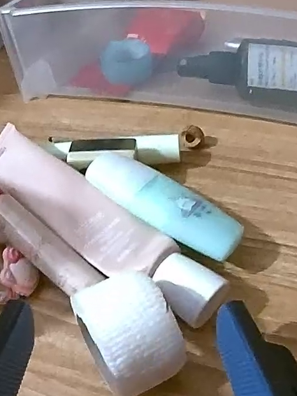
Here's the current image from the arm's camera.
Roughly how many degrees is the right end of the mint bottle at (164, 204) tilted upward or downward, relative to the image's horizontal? 31° down
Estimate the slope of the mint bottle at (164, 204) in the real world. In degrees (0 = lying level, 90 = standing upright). 9°
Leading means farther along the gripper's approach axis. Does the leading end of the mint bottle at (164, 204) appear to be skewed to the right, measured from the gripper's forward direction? No
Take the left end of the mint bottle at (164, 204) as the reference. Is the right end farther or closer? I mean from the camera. Closer
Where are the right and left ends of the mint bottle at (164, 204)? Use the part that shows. (237, 248) and (91, 160)
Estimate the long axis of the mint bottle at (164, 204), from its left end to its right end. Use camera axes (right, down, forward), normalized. x=0.79, y=0.48, z=-0.38
